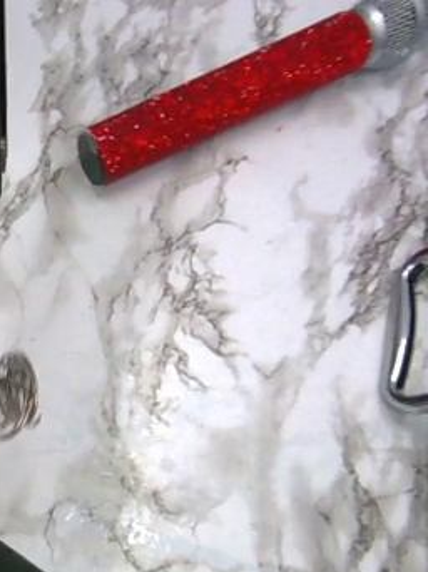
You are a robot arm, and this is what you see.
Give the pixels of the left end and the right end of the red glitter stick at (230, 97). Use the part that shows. (82, 163) and (426, 7)
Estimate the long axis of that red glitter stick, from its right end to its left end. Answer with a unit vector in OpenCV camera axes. x=-0.83, y=0.37, z=-0.41
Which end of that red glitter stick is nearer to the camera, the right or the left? The left end.
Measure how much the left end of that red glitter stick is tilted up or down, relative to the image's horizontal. Down by 24°.
